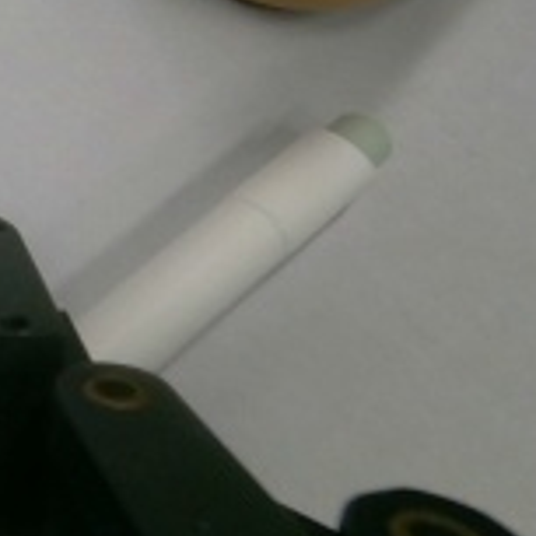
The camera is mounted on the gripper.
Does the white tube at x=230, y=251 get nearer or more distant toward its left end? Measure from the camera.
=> nearer
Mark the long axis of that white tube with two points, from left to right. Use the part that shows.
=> x=99, y=363 and x=378, y=123
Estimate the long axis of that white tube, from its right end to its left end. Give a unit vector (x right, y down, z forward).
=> (-0.59, 0.59, -0.56)
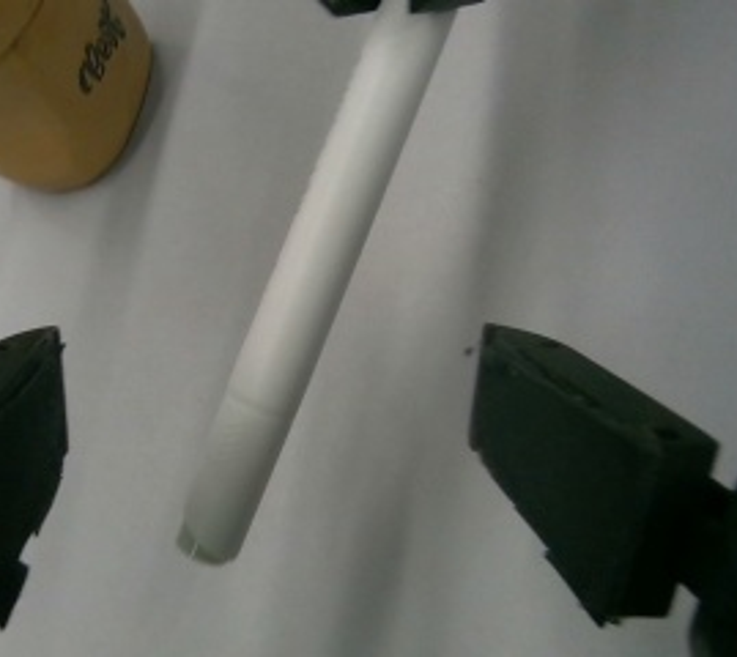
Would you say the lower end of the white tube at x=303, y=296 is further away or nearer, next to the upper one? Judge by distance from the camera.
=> nearer
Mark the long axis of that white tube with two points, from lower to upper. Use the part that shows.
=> x=197, y=559 and x=419, y=4
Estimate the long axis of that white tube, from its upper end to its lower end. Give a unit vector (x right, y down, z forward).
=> (-0.35, 0.92, -0.16)
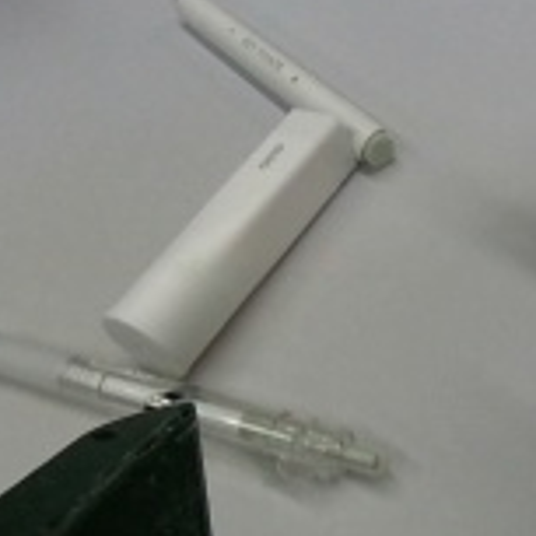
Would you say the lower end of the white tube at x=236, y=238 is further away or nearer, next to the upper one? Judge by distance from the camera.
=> nearer
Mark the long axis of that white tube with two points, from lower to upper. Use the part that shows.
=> x=132, y=359 and x=338, y=121
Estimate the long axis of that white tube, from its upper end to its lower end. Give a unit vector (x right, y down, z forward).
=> (-0.56, 0.70, -0.44)
